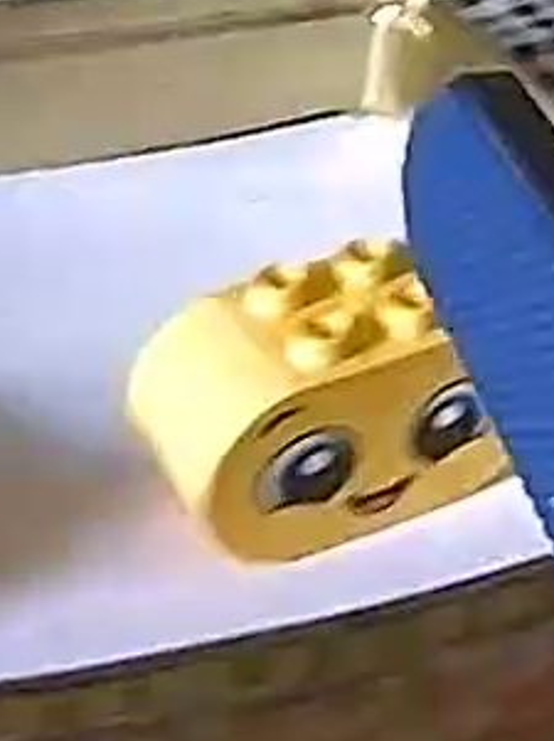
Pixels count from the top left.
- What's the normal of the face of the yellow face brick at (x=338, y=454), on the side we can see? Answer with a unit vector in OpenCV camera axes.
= [0.44, 0.53, -0.73]
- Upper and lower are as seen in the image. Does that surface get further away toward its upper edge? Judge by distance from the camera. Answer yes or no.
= No.
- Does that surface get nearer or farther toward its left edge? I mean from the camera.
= Nearer.
